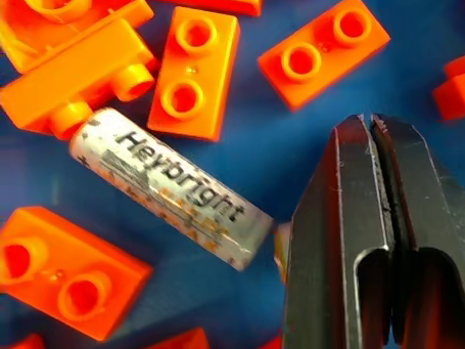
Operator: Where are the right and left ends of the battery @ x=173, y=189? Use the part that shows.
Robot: x=258, y=250 and x=83, y=124
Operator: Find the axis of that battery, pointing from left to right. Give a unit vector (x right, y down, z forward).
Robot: [0.81, 0.59, -0.04]
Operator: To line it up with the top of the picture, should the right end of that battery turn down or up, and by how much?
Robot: turn it 36 degrees up
